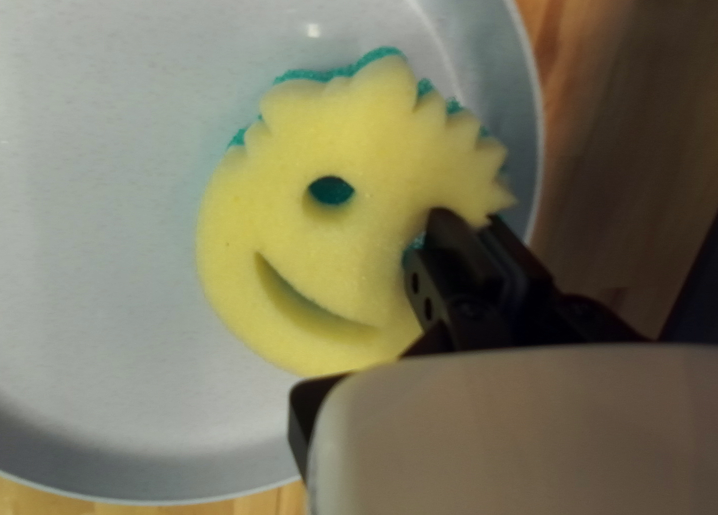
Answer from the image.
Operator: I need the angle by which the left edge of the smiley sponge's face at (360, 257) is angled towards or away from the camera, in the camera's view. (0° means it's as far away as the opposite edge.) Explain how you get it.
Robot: Normal (right, down, forward): (0.12, 0.38, -0.92)
Result: towards by 8 deg
